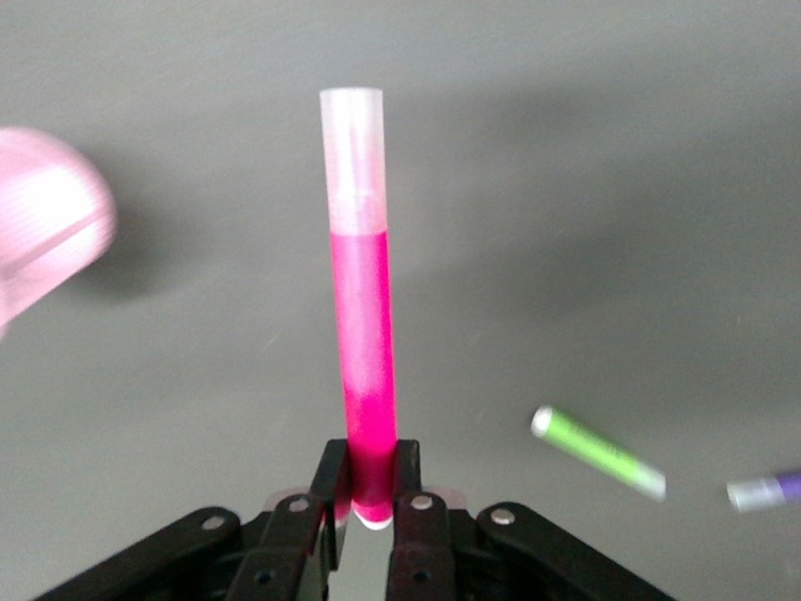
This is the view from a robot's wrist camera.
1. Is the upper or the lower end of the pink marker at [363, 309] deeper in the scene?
Lower
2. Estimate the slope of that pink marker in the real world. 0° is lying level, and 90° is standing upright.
14°
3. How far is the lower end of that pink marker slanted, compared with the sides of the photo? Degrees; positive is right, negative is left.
4
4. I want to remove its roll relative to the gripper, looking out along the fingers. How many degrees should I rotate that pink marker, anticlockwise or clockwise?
Turn it 1° clockwise
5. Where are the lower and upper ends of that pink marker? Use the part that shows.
[377, 529] and [350, 89]
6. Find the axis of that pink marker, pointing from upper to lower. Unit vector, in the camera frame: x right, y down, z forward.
(0.04, 0.97, 0.25)
